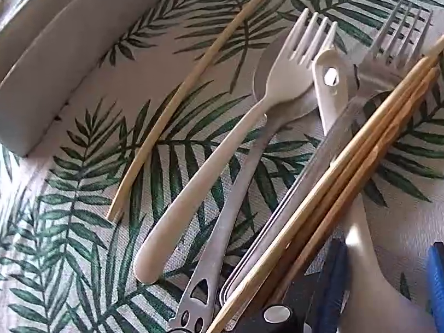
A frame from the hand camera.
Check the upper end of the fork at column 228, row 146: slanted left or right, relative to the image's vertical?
right

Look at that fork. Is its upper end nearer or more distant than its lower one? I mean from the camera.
more distant

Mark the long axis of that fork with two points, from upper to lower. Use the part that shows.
column 335, row 24 and column 140, row 281

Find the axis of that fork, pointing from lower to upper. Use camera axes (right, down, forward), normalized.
[0.60, -0.78, 0.19]

